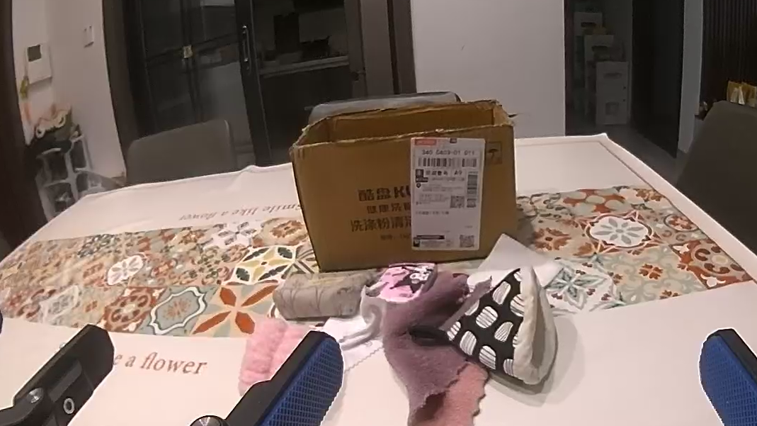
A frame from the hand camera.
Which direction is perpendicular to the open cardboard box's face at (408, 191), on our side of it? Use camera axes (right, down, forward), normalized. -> x=-0.12, y=0.44, z=-0.89
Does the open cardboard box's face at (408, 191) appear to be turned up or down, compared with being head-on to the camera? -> down
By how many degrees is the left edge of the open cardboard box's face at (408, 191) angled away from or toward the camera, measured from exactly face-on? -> away from the camera by 4 degrees
